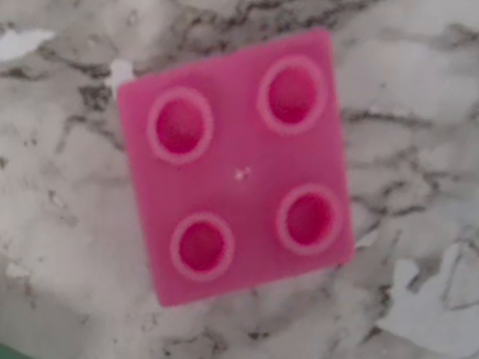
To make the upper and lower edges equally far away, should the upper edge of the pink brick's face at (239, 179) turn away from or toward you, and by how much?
turn it away from me by 3°
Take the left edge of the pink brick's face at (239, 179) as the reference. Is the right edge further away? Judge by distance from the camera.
yes
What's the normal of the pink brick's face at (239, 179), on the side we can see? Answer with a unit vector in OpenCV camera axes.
(0.17, 0.05, -0.98)
